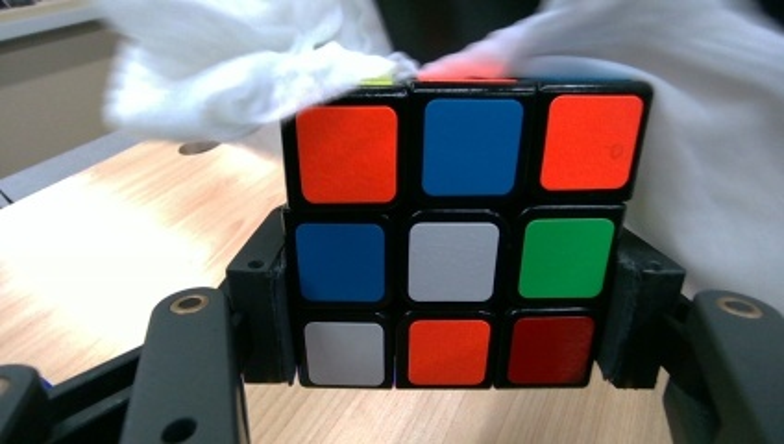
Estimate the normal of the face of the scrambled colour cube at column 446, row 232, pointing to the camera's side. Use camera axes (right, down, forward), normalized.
x=0.00, y=0.30, z=-0.95
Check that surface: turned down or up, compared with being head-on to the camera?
down
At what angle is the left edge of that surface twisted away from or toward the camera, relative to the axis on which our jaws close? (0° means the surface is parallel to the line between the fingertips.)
0°
